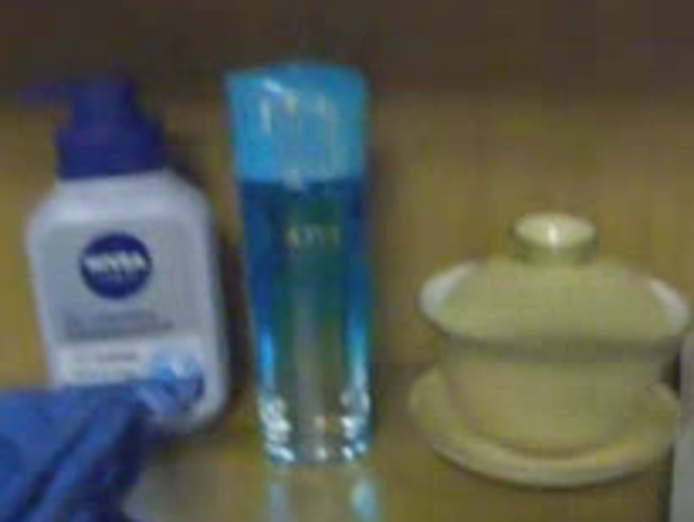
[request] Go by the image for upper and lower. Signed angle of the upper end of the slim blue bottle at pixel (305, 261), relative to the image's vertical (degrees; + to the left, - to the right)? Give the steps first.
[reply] Ends: upper (299, 62); lower (314, 461)
Result: 2
